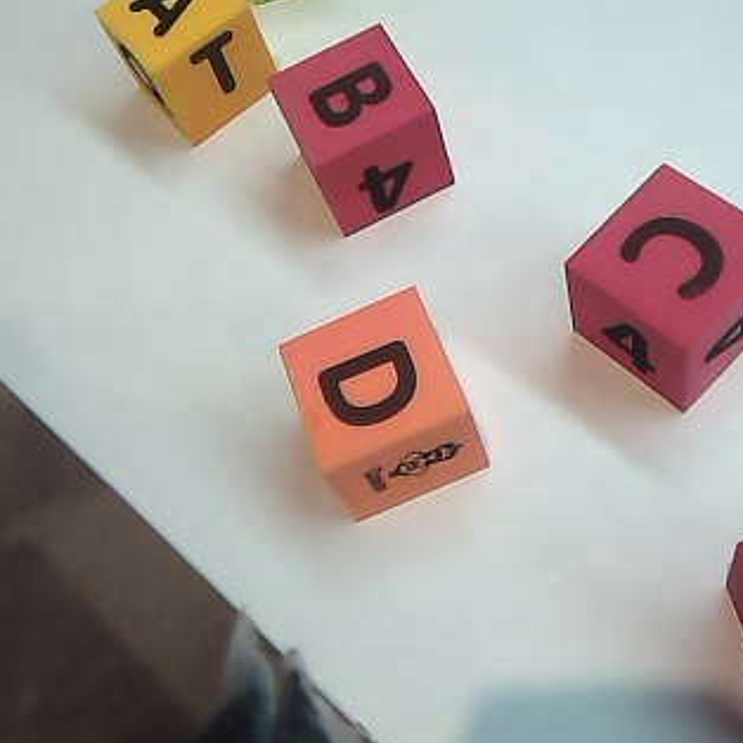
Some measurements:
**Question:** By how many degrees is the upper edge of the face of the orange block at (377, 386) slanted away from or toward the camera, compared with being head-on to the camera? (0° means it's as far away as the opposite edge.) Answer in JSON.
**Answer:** {"direction": "away", "degrees": 24}

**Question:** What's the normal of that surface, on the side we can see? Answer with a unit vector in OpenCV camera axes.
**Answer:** (-0.22, -0.41, -0.89)

